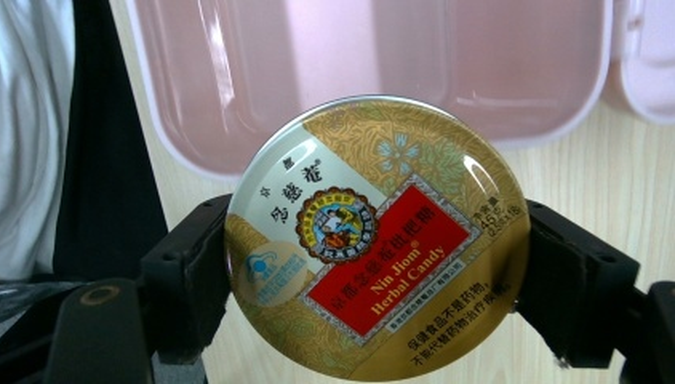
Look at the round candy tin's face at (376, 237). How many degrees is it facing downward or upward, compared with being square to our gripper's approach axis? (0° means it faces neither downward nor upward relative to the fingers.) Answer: 3° upward
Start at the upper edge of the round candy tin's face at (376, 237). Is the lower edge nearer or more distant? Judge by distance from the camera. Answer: More distant
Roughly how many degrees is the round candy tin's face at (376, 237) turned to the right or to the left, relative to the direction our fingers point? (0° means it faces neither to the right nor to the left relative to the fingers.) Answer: 1° to the left
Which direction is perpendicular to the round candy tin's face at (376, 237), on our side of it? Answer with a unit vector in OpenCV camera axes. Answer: [-0.01, 0.25, -0.97]
